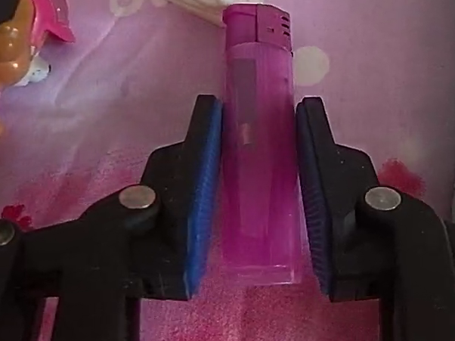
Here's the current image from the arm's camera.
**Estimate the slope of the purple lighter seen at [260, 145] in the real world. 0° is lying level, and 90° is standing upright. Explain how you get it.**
Ends: upper [259, 3]; lower [261, 285]
Axis, lower to upper (right, down, forward): (0.02, -0.98, 0.20)
Up: (-0.15, -0.14, -0.98)
Result: 4°

